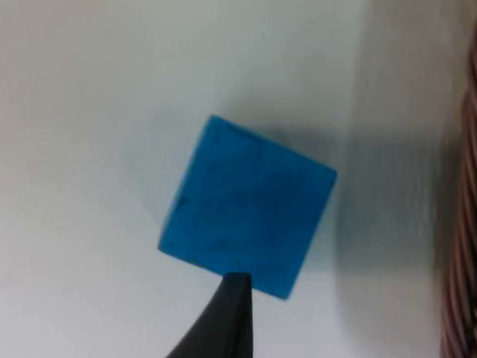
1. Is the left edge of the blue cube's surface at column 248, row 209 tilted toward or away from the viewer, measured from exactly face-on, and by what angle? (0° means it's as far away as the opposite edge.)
Toward by 8°.
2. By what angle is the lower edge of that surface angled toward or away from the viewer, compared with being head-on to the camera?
Away by 5°.
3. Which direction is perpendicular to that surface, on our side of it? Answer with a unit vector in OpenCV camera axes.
[0.11, 0.03, -0.99]
